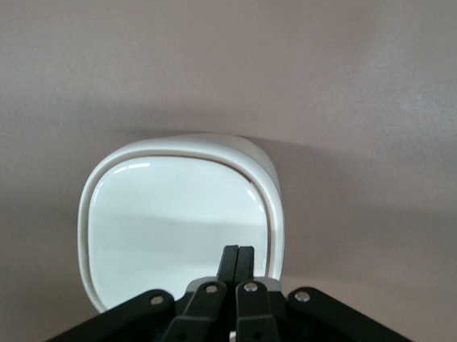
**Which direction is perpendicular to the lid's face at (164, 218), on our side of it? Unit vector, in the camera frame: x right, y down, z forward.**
[-0.17, 0.20, -0.96]

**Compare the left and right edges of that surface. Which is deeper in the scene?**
left

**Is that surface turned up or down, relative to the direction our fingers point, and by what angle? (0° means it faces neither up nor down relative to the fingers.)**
0 degrees

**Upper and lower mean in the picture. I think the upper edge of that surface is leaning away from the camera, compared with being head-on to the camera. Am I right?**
no

